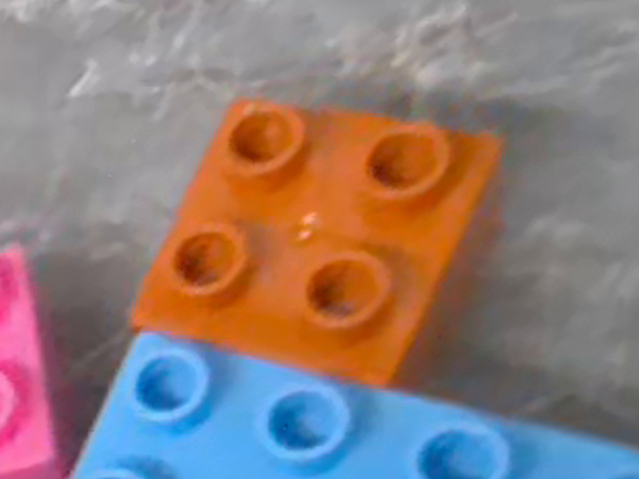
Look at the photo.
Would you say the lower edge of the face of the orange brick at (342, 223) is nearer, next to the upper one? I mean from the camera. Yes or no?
Yes.
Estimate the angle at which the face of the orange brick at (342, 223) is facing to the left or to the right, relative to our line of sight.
6° left.
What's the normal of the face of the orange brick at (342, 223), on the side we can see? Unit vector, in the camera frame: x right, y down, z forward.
[-0.11, -0.43, -0.90]
